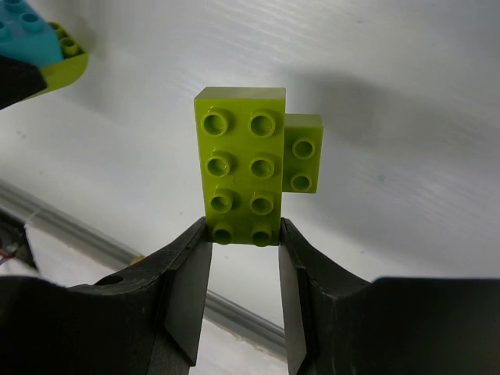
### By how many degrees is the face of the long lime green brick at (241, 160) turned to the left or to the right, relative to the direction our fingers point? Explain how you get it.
Normal (right, down, forward): [-0.10, 0.49, -0.87]
Fingers: [0.02, -0.77, 0.64]
Result: To the left by 5 degrees.

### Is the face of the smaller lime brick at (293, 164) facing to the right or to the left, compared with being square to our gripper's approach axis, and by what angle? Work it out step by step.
Normal (right, down, forward): [-0.07, 0.48, -0.87]
Fingers: [0.02, -0.77, 0.64]
Result: To the left by 3 degrees.

